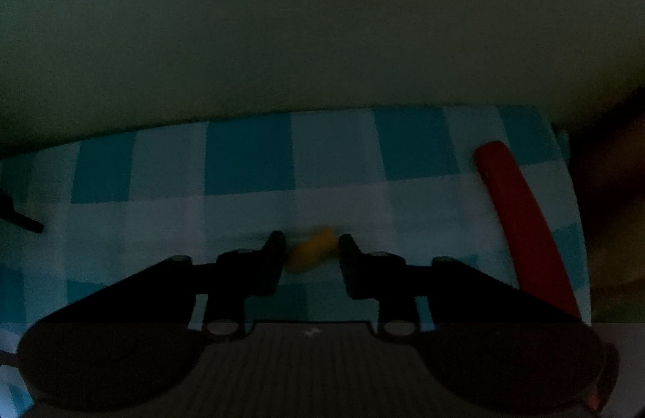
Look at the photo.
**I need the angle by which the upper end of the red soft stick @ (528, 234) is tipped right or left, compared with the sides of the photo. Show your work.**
Ends: upper (485, 142); lower (558, 329)
Result: Left by 21°.

